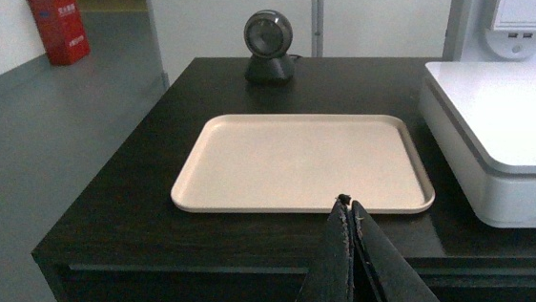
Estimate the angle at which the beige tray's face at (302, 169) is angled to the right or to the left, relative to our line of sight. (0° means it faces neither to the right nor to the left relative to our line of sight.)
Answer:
3° left.
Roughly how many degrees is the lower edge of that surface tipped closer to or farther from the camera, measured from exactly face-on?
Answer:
55° closer.
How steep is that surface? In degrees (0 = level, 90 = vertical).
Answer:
1°.
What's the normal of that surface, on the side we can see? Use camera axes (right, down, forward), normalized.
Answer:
[-0.07, -0.85, -0.53]
